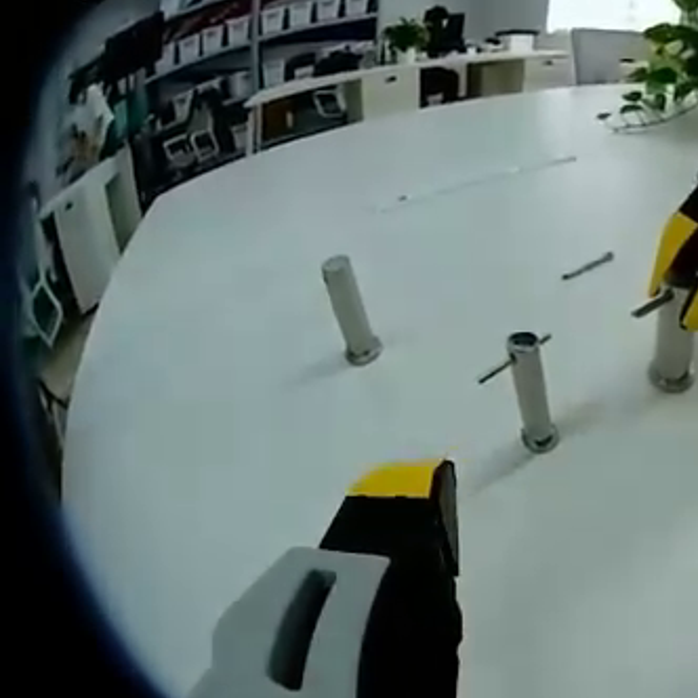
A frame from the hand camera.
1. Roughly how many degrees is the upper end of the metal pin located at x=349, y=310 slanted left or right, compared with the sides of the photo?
18° left.
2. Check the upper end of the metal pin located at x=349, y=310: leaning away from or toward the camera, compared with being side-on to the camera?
Toward the camera.
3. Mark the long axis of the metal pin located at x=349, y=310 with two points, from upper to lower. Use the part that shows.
x=333, y=257 and x=368, y=363
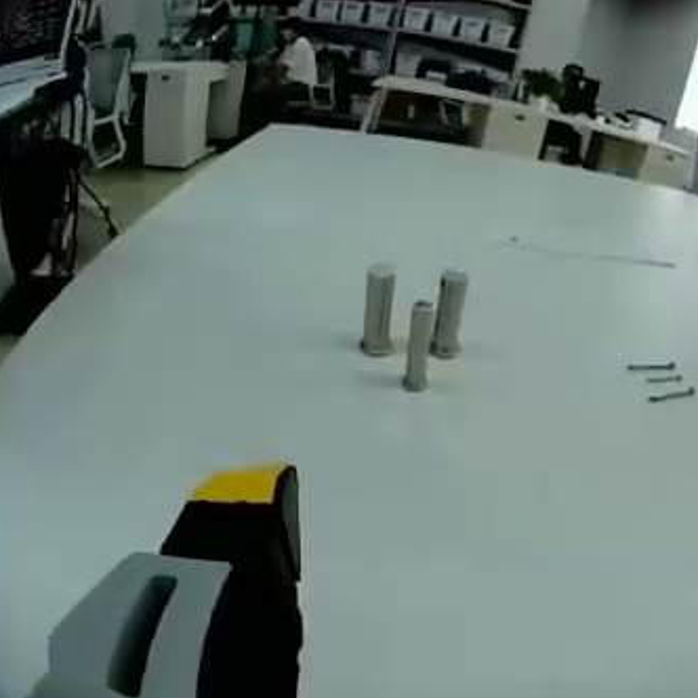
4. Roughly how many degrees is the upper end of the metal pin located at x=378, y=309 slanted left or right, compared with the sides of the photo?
4° right.
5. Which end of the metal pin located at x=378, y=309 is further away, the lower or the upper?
The lower end.
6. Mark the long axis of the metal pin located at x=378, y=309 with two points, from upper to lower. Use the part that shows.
x=382, y=263 and x=375, y=356
